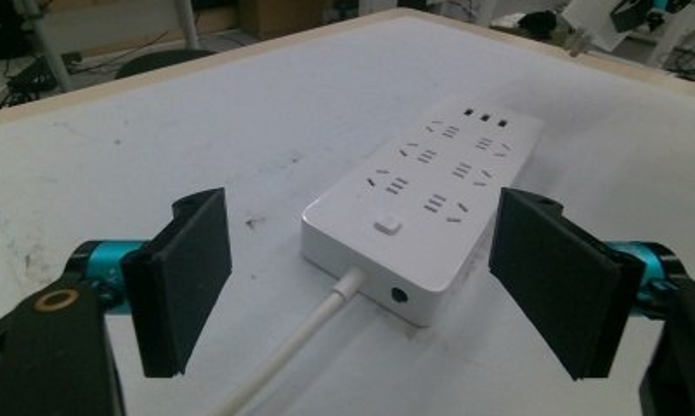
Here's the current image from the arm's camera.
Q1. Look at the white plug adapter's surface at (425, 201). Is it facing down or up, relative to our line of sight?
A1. Up.

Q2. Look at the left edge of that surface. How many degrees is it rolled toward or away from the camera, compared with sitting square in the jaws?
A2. 3 deg toward the camera.

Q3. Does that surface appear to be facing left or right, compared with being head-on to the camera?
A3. Right.

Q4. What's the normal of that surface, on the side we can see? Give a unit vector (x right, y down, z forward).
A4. (0.08, -0.74, -0.66)

